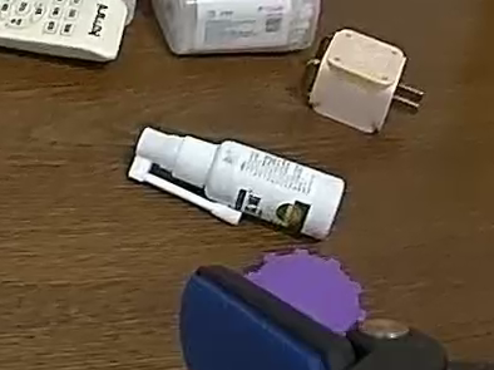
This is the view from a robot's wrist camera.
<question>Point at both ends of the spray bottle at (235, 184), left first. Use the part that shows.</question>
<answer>(132, 150) and (338, 217)</answer>
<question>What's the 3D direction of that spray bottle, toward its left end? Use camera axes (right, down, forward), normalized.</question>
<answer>[-0.94, -0.30, 0.17]</answer>
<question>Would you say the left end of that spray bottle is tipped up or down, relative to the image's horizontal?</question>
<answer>up</answer>
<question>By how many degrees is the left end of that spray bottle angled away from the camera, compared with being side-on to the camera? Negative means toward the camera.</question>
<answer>10</answer>
